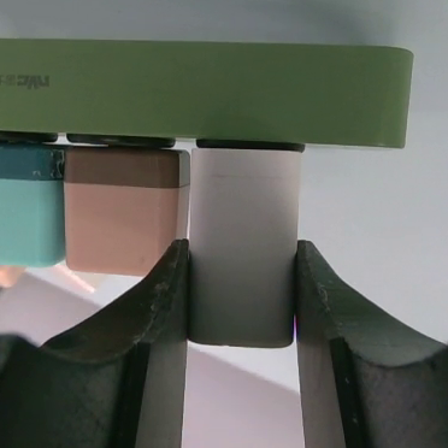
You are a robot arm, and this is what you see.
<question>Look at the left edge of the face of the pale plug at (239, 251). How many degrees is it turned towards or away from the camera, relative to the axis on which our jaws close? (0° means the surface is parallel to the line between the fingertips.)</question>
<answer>2° away from the camera</answer>
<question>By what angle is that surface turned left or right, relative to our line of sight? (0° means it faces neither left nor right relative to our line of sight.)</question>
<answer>3° left</answer>
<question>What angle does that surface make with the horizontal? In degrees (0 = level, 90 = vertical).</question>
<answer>54°</answer>
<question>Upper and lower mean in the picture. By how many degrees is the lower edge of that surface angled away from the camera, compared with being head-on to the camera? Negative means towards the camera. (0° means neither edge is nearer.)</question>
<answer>10</answer>
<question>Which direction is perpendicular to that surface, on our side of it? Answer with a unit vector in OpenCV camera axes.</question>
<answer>(-0.09, 0.12, -0.99)</answer>
